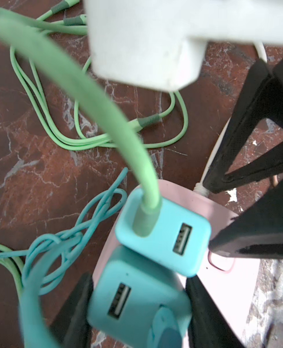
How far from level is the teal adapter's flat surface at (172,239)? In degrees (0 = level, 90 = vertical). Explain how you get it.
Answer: Normal (right, down, forward): (0.02, -0.29, -0.96)
Up: (0.02, -0.24, -0.97)
Result: 3°
